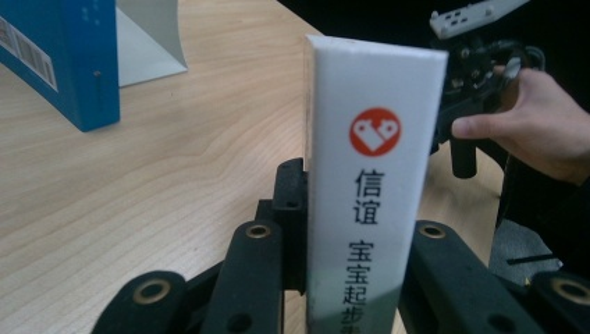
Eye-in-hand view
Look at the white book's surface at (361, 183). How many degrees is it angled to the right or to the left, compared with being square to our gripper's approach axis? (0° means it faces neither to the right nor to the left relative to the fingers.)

2 degrees left

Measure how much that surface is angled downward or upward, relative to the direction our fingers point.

5 degrees down

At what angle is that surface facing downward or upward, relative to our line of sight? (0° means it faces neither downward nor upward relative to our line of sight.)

27 degrees down

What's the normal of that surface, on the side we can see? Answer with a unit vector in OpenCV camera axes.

[-0.04, 0.40, -0.91]

